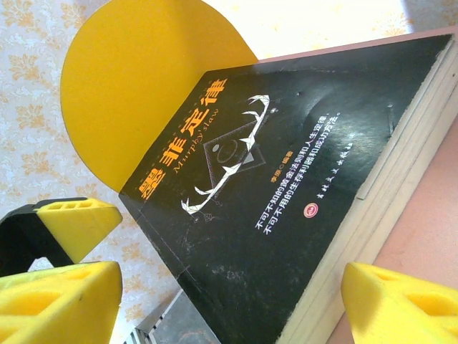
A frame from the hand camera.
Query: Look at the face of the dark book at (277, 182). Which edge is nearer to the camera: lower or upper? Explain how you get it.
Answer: Normal (right, down, forward): (-0.65, -0.52, -0.55)
Result: Lower
